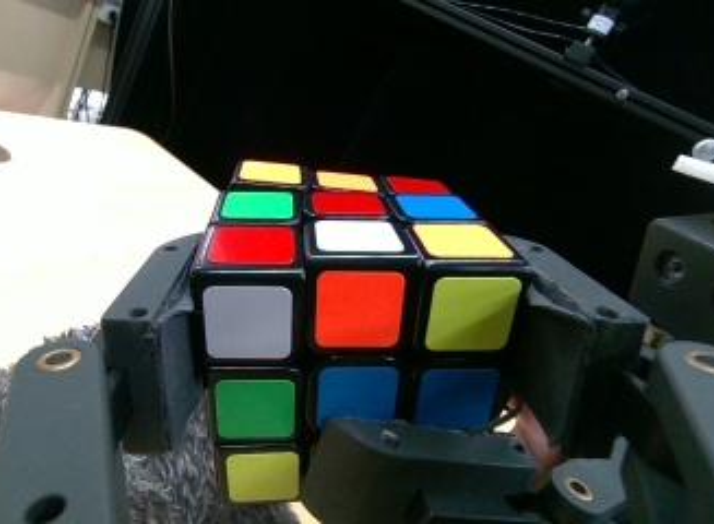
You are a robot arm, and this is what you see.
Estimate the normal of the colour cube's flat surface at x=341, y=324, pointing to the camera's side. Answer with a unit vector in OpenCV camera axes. x=0.10, y=0.34, z=-0.93
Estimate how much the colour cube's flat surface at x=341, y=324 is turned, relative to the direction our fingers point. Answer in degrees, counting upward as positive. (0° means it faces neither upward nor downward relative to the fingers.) -3
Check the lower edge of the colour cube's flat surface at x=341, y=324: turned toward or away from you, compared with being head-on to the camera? Away from me.
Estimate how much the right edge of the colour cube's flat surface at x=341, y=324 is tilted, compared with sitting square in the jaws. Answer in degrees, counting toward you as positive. 1
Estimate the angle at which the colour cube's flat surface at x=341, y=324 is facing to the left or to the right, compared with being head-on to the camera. To the right by 4°.
